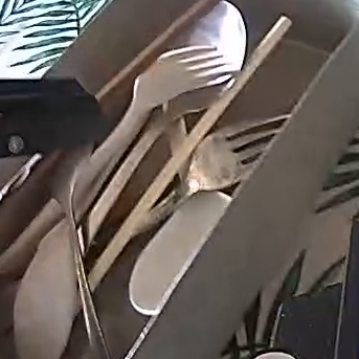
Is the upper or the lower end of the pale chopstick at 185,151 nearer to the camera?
Lower
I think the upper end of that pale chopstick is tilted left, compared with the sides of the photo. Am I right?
No
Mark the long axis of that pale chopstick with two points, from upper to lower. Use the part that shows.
289,19 and 87,286
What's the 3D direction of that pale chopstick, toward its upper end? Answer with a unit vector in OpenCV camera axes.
[0.60, -0.79, 0.09]
